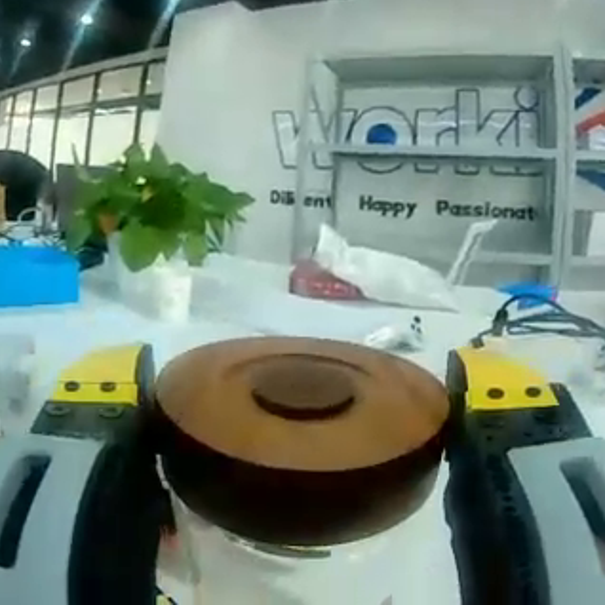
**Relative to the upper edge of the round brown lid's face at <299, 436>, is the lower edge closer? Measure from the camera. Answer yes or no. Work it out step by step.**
Normal (right, down, forward): (0.04, -0.92, -0.39)
Result: Yes.

